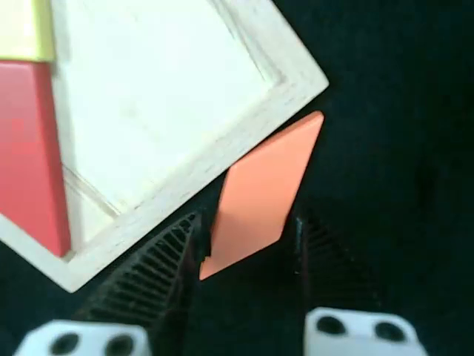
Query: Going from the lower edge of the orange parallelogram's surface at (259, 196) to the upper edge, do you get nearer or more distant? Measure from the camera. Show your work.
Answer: Normal (right, down, forward): [0.07, 0.41, -0.91]
Result: nearer
